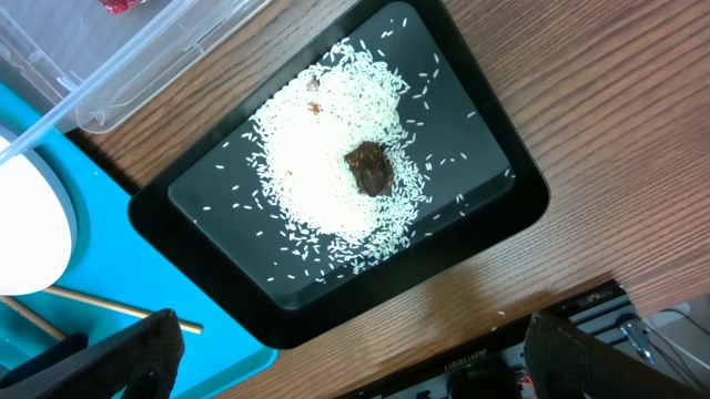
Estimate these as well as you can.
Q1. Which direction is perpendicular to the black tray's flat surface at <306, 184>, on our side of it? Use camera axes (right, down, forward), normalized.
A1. (-0.06, 0.44, -0.89)

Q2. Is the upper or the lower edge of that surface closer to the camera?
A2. Upper.

